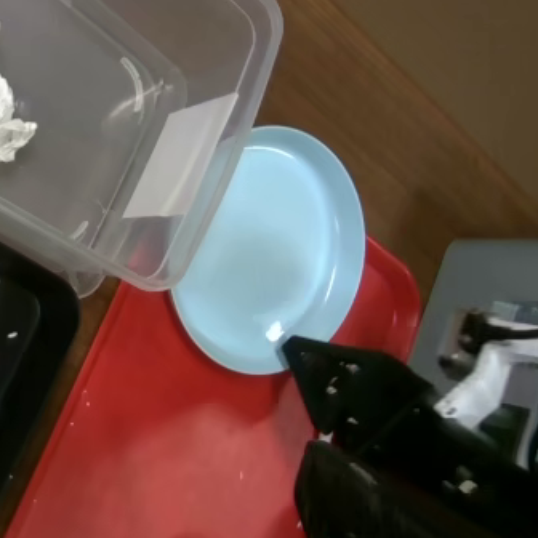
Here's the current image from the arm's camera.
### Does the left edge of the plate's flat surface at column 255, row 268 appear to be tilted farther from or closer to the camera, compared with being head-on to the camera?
closer

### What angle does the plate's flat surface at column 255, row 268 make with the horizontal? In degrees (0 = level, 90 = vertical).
2 degrees

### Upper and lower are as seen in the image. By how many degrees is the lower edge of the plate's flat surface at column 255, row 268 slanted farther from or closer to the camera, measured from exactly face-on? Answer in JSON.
{"direction": "closer", "degrees": 1}

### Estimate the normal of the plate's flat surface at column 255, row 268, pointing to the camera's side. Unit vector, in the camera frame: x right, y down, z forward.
(0.70, -0.01, -0.72)

